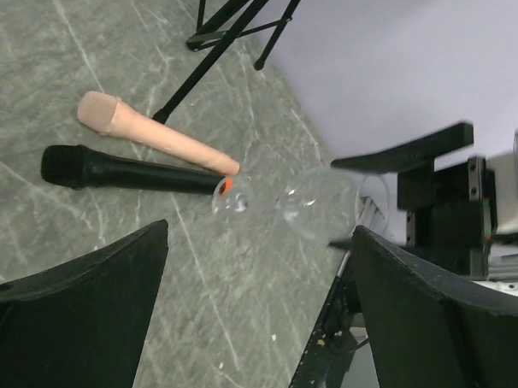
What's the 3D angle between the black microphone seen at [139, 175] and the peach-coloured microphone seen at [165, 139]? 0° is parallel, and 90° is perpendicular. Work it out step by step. Ends: right [222, 185]; left [41, 164]
Axis, left to right (right, down, forward): (0.67, 0.07, 0.74)
Other ends: right [238, 170]; left [80, 103]
Other axis, left to right: (0.68, 0.26, 0.69)
Result: 11 degrees
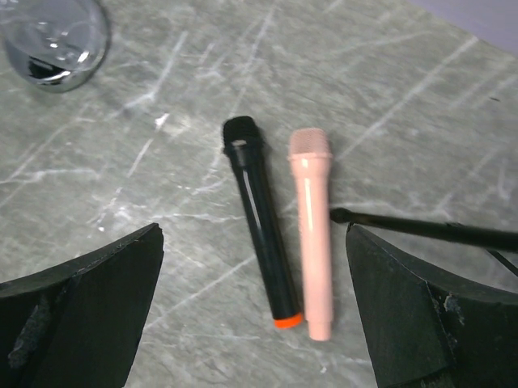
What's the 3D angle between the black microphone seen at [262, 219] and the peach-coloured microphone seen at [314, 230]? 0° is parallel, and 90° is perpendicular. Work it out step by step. Ends: upper [235, 117]; lower [290, 327]
Axis, lower to upper (right, down, forward): (-0.25, -0.97, 0.02)
Other ends: upper [309, 128]; lower [319, 340]
Other axis, lower to upper: (-0.05, -1.00, -0.03)
Result: 12 degrees
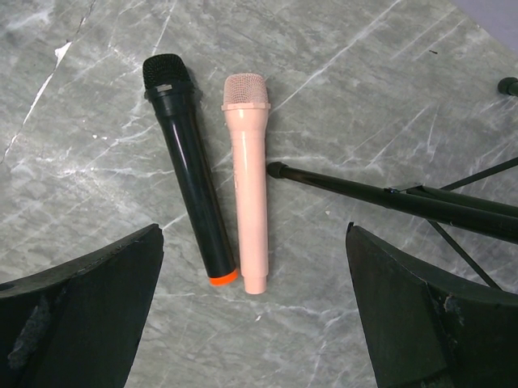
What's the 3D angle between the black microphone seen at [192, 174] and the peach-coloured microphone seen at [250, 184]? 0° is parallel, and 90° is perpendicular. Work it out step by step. Ends: upper [156, 55]; lower [226, 284]
Axis, lower to upper (right, down, forward): (-0.24, -0.94, -0.23)
Other ends: upper [245, 73]; lower [255, 294]
Other axis, lower to upper: (-0.04, -0.97, -0.24)
Result: 12 degrees
